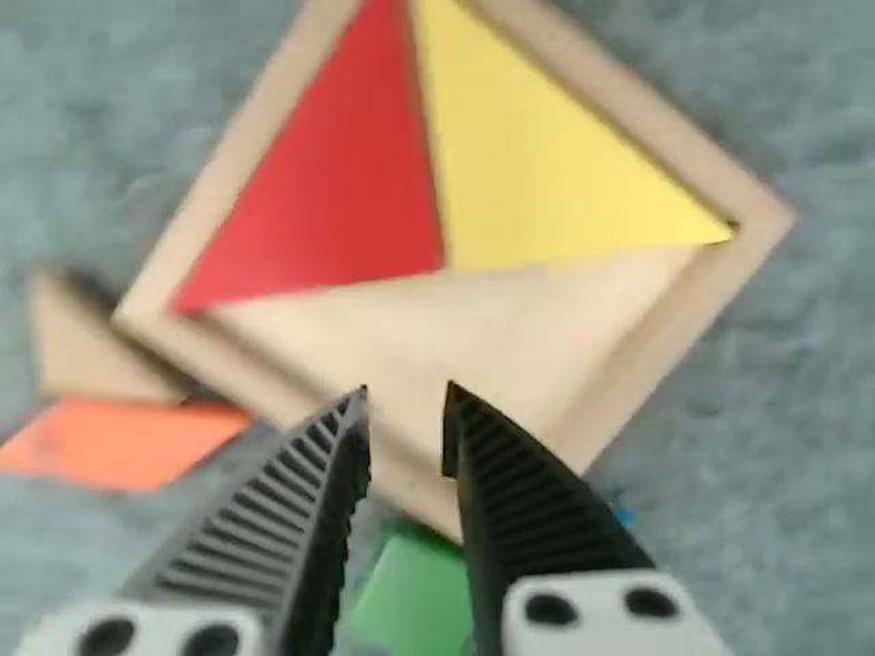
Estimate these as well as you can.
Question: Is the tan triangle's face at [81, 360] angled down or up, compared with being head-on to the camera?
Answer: down

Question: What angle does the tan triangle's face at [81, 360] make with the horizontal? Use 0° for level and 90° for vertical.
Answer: 2 degrees

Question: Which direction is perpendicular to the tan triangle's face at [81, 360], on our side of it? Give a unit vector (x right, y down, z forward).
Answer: [-0.02, 0.24, -0.97]

